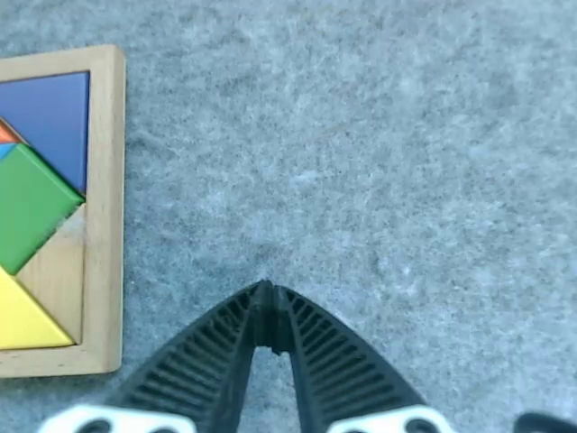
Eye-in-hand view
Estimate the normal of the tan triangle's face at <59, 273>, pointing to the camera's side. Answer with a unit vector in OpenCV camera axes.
x=-0.12, y=-0.19, z=-0.98
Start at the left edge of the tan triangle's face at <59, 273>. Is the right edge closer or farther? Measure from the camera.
Closer
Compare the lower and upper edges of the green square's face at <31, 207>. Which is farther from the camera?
Upper
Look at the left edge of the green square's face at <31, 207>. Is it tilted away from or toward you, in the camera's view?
Away
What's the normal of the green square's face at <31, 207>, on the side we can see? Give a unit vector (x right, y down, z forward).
x=-0.11, y=-0.18, z=-0.98
